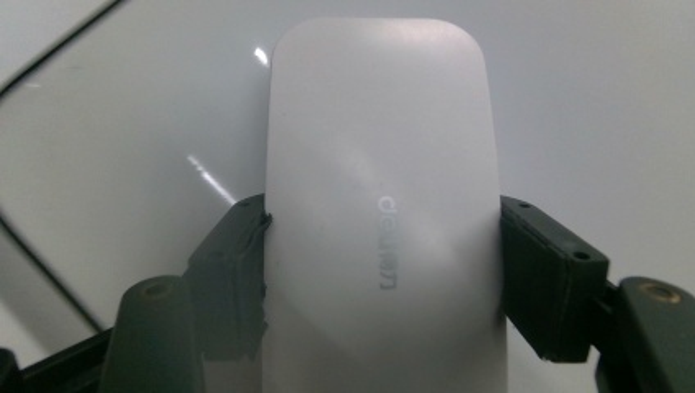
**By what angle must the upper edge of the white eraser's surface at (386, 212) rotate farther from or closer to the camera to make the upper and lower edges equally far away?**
turn it closer to the camera by 7 deg

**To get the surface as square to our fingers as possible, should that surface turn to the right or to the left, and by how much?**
turn it to the left by 1 deg

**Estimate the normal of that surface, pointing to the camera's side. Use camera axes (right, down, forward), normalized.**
[0.02, -0.17, -0.98]

